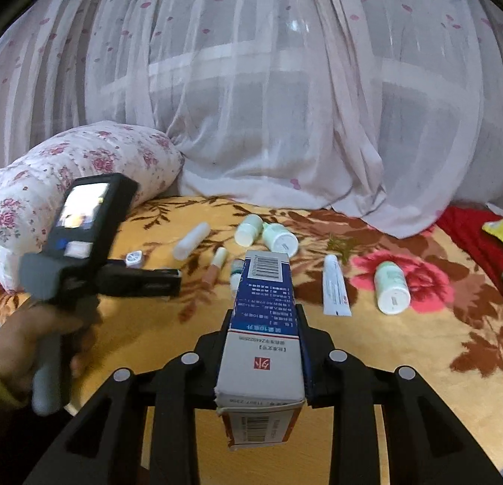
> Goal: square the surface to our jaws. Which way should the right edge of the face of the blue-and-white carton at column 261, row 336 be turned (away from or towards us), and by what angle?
Turn it 6 deg towards us
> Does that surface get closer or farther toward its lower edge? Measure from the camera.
Closer
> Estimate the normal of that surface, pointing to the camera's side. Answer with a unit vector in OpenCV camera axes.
x=0.08, y=-0.90, z=-0.43
